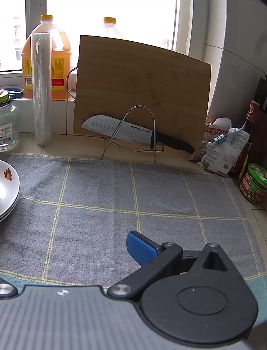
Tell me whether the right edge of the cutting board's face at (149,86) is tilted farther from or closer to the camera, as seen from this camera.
farther

